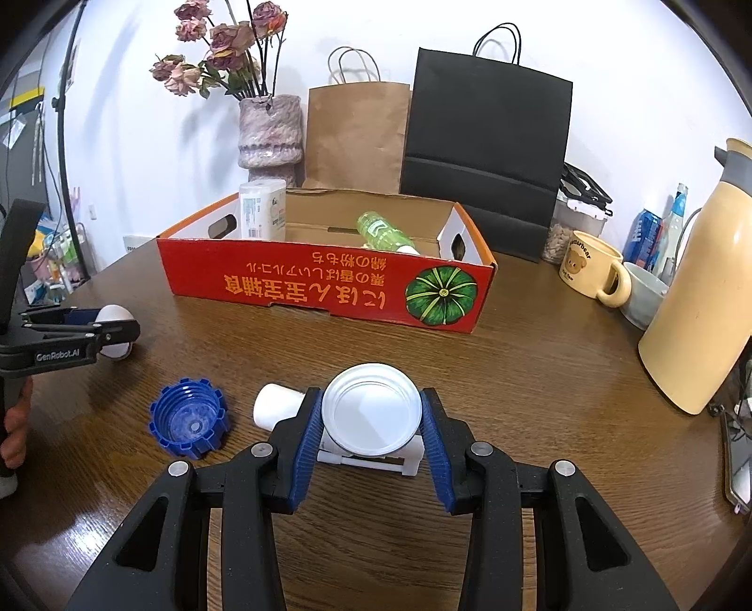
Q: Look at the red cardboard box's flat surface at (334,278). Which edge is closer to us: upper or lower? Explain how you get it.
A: Normal (right, down, forward): (-0.11, 0.59, -0.80)
Result: Upper
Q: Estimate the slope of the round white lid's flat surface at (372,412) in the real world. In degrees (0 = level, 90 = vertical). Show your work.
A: Normal (right, down, forward): (-0.06, -0.60, -0.80)
Up: (0.08, -0.83, -0.56)
Result: 20 deg
